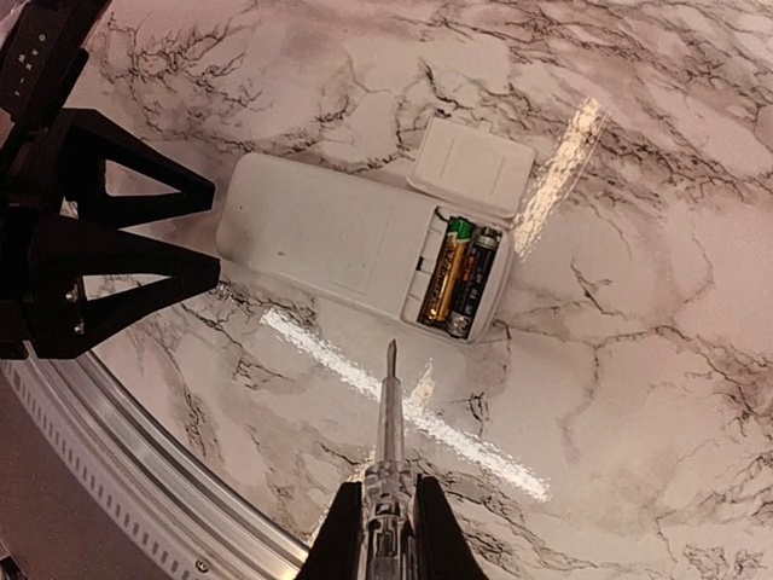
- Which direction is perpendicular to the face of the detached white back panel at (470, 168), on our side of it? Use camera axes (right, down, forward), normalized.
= (-0.25, 0.04, -0.97)
